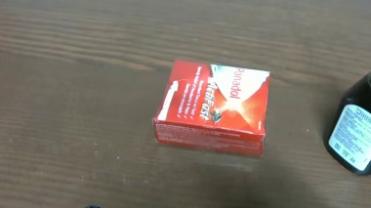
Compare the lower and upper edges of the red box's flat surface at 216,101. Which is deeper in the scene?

upper

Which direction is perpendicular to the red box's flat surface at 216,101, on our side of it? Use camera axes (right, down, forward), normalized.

[-0.06, -0.62, -0.79]

